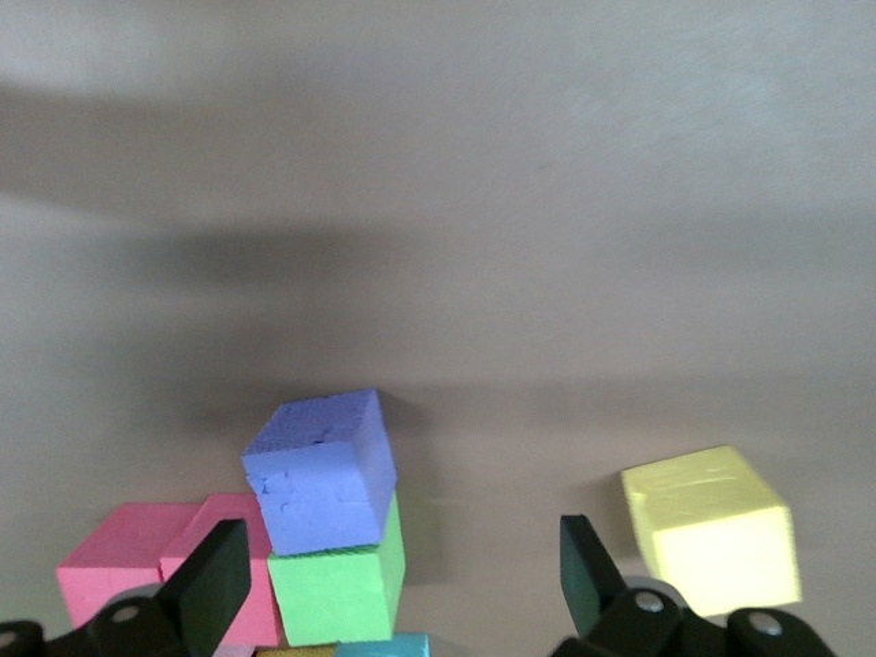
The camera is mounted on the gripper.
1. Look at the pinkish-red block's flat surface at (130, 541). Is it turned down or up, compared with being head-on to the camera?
up
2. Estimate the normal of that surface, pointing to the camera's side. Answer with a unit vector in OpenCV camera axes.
[-0.06, -0.96, -0.28]
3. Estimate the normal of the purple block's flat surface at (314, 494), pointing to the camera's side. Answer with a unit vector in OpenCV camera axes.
[-0.09, 0.28, -0.96]
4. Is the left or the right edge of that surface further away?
left
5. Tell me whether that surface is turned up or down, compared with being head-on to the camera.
down
